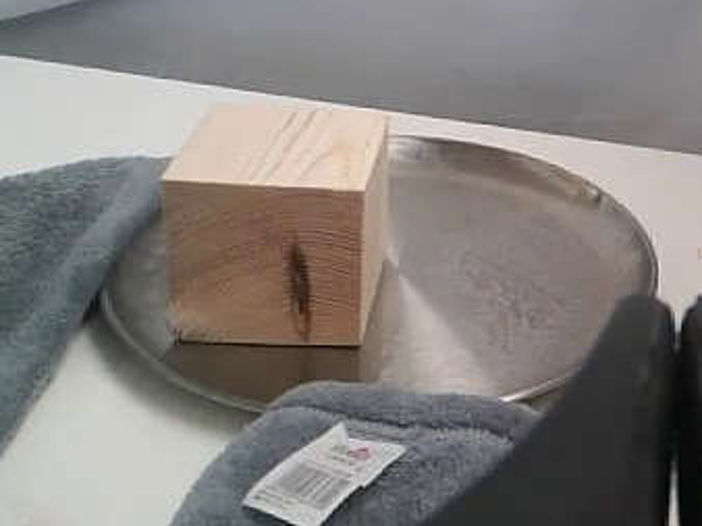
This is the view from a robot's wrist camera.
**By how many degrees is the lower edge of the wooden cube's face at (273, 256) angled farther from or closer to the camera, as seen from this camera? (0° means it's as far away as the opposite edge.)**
30° farther

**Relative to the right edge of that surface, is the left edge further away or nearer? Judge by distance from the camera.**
Further away

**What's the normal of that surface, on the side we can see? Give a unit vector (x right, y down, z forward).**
x=-0.11, y=0.50, z=-0.86

